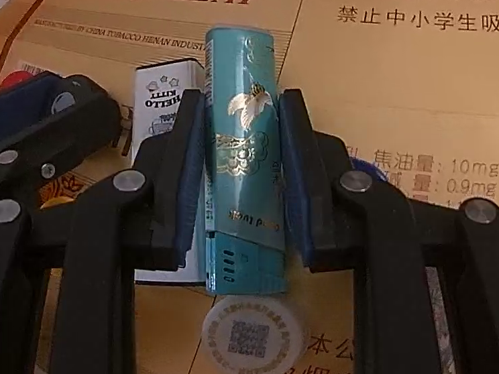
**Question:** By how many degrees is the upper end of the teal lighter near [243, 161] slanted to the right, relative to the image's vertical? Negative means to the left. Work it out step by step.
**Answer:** Ends: upper [241, 26]; lower [246, 294]
Result: -1

